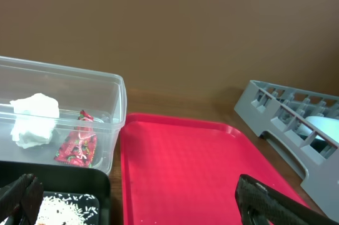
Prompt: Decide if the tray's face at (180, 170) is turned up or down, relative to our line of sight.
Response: up

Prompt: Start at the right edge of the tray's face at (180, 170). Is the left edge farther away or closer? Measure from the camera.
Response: closer

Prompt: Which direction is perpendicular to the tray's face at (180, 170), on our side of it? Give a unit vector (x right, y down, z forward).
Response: [0.26, -0.85, -0.46]

